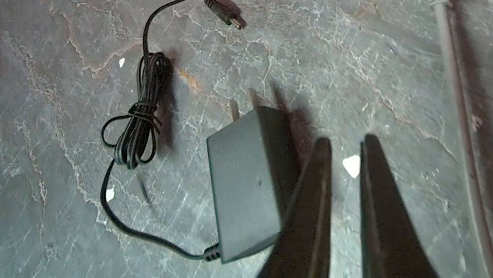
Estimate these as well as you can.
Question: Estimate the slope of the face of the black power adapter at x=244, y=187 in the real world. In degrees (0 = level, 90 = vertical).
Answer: 1°

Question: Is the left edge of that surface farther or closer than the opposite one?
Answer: farther

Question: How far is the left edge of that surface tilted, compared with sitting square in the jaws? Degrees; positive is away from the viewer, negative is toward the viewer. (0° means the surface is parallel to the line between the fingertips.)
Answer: 24

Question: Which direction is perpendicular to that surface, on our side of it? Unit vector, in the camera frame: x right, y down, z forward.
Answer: [-0.59, -0.08, -0.80]

